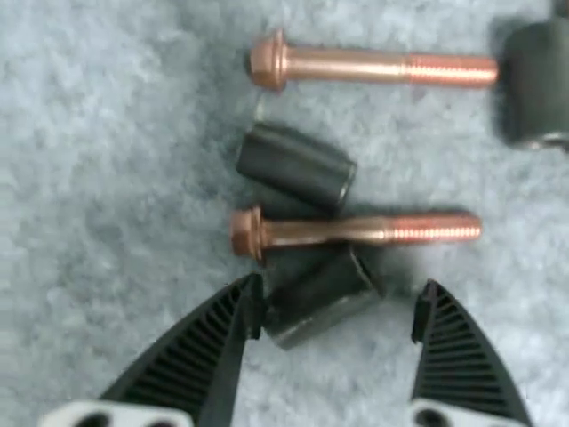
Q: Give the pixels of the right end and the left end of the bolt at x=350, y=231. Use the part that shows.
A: x=480, y=225 and x=230, y=237
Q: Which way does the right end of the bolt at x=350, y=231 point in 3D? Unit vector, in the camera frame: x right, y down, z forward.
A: (1.00, -0.05, -0.03)
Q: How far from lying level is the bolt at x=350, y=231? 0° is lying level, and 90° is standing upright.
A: 4 degrees
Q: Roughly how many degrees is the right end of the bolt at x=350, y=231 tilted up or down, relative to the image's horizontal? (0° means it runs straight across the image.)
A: 3 degrees up
